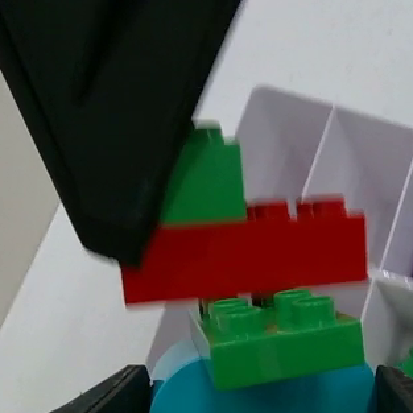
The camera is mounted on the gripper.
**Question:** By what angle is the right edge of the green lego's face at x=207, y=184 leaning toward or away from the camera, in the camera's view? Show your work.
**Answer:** Normal (right, down, forward): x=0.17, y=0.09, z=-0.98
Result: away by 10 degrees

